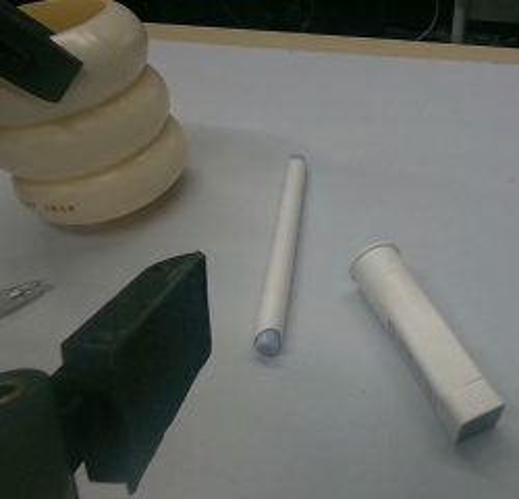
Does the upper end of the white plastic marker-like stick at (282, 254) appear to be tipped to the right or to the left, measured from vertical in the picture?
to the right
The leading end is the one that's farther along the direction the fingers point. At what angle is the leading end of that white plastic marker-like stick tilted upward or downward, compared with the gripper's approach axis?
27 deg upward
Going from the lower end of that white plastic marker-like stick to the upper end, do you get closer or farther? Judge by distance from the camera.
farther
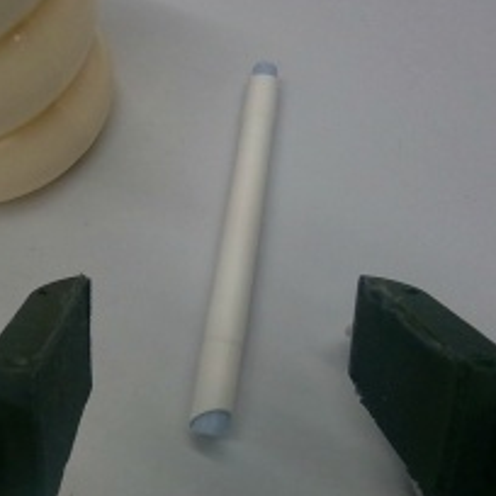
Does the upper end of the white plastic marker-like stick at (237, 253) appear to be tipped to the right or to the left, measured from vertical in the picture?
to the right
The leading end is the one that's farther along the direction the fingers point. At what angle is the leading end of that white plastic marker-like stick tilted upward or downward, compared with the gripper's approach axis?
50 deg upward
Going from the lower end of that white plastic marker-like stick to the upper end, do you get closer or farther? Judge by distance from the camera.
farther
